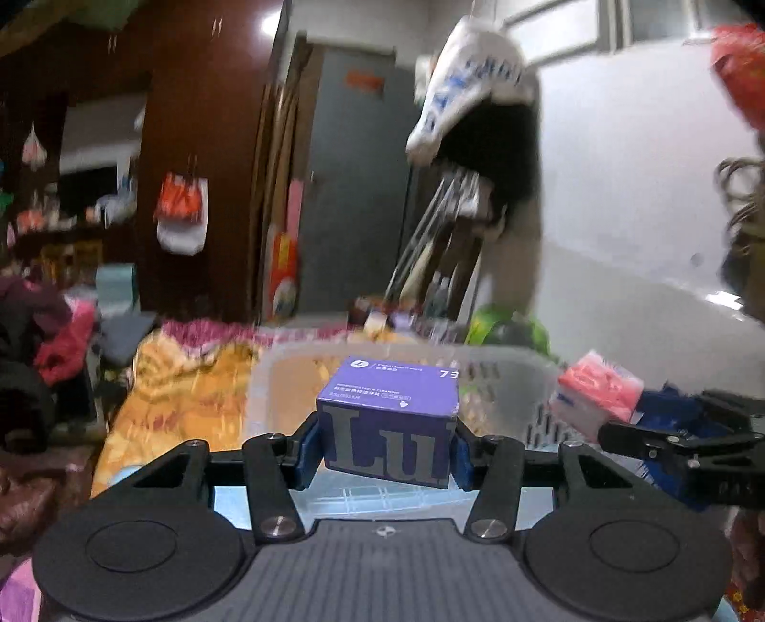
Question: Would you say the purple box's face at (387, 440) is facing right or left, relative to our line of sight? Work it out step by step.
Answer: Normal (right, down, forward): (-0.19, 0.16, -0.97)
Result: Left.

